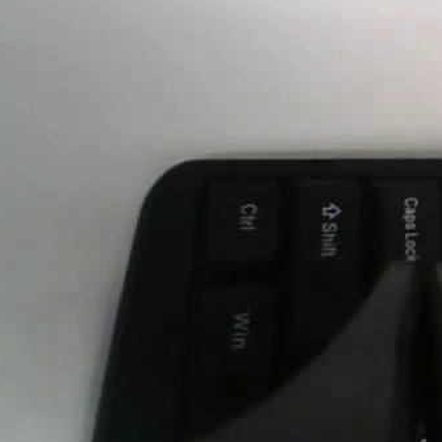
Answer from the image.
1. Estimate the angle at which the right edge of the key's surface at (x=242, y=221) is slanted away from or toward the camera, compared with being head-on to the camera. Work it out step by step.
Normal (right, down, forward): (-0.26, -0.32, -0.91)
Result: toward by 14 deg
